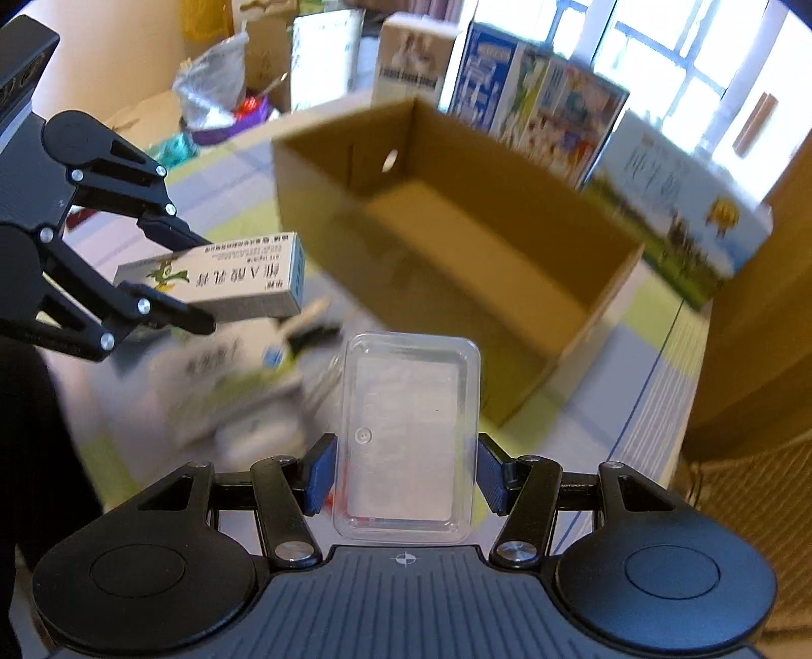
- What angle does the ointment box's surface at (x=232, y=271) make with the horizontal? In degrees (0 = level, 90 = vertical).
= 12°
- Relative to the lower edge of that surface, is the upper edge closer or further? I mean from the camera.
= further
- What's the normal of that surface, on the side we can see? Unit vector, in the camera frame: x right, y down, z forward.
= x=0.00, y=-0.45, z=-0.89
